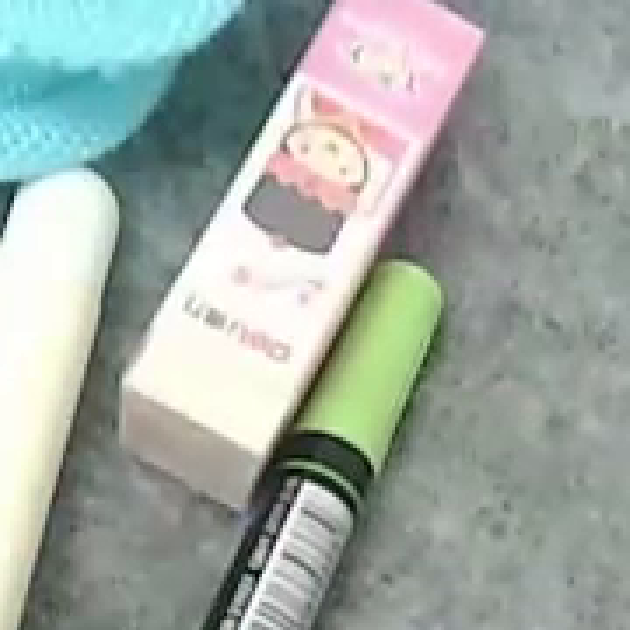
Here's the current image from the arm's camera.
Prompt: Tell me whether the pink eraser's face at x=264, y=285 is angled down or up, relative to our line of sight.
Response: up

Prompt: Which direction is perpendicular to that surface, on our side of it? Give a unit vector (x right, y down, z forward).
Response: [0.15, -0.49, -0.86]

